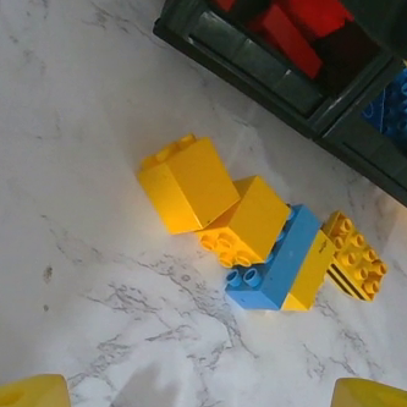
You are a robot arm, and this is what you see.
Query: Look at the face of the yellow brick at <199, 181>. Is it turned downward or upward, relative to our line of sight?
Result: Up
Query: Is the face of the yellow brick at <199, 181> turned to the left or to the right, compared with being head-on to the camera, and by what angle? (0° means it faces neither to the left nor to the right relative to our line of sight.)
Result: Right by 34°
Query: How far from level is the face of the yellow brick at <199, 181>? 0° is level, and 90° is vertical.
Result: 1°
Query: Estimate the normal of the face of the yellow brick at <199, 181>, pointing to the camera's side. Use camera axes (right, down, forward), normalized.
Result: x=0.56, y=-0.15, z=-0.81
